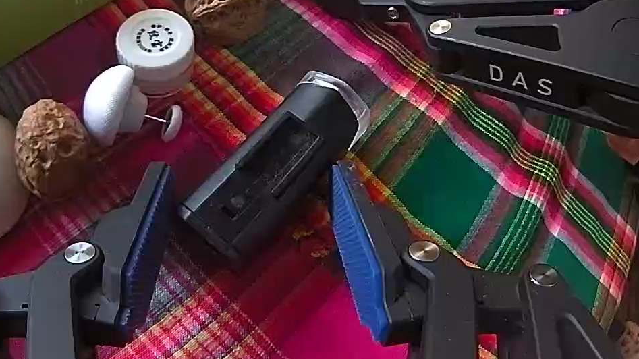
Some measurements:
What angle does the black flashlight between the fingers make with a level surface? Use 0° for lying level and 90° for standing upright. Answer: 5°
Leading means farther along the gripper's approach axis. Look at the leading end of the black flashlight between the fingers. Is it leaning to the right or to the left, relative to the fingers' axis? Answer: Right
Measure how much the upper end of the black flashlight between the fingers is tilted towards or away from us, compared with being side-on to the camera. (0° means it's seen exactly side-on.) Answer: Away by 19°
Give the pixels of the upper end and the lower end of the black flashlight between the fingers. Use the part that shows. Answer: (350, 86) and (205, 243)
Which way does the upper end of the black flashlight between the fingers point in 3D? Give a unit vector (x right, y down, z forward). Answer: x=0.60, y=-0.72, z=0.35
